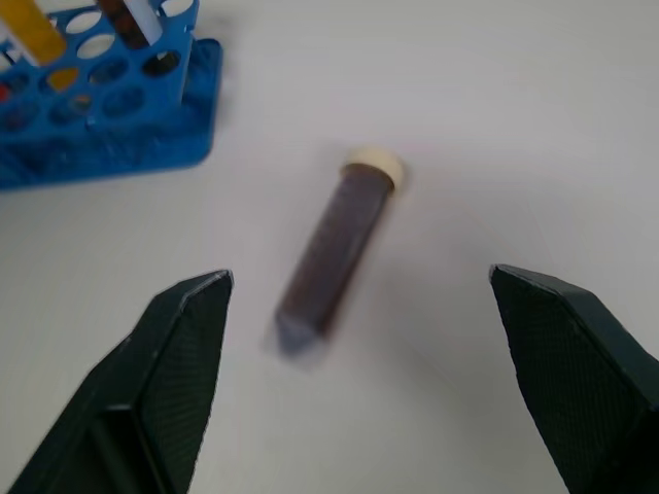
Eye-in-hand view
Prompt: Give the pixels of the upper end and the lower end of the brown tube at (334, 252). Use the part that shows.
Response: (383, 148) and (285, 355)

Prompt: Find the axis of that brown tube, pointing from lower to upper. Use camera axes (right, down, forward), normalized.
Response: [0.41, -0.85, 0.34]

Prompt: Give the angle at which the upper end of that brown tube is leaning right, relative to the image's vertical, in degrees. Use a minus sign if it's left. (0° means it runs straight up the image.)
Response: 25

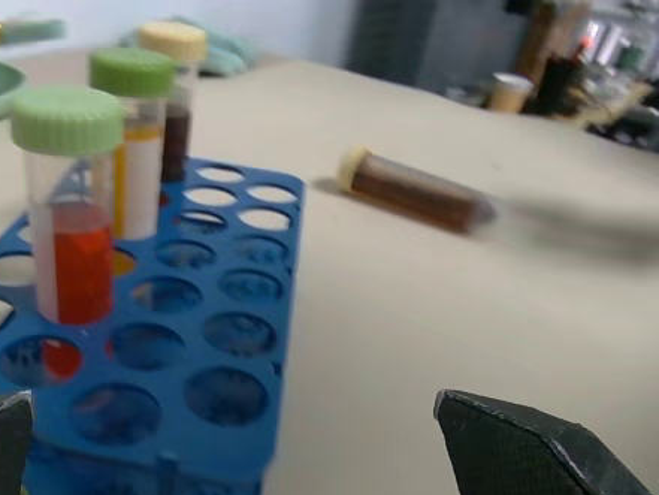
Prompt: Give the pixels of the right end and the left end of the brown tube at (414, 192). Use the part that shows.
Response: (490, 220) and (341, 166)

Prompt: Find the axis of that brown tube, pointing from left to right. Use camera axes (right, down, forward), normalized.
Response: [0.89, 0.39, -0.25]

